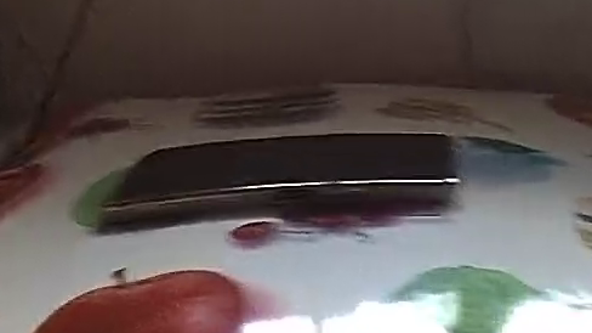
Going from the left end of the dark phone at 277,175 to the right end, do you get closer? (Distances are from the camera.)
yes
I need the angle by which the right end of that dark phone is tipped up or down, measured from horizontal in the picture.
up by 4°
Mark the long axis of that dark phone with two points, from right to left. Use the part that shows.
458,172 and 99,196
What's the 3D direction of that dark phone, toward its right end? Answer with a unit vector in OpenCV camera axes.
x=0.99, y=-0.01, z=-0.16
